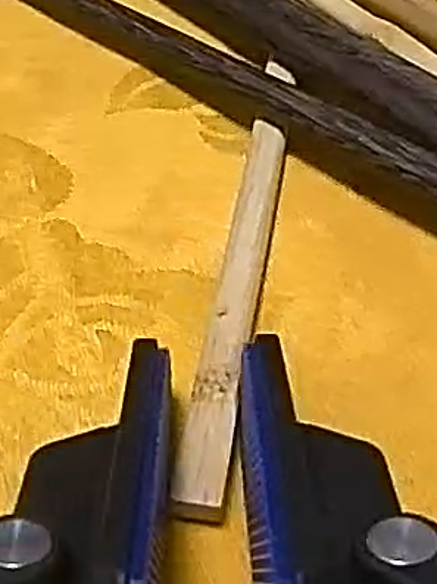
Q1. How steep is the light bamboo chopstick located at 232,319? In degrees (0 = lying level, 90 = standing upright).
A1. 0°

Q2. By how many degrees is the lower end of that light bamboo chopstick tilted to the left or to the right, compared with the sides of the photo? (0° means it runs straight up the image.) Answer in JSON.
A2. {"direction": "left", "degrees": 12}

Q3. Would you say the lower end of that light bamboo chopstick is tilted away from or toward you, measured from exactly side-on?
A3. toward

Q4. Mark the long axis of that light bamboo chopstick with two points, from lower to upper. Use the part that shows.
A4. 187,518 and 274,118

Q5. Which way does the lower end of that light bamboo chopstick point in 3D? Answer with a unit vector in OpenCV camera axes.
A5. (-0.18, 0.77, -0.62)

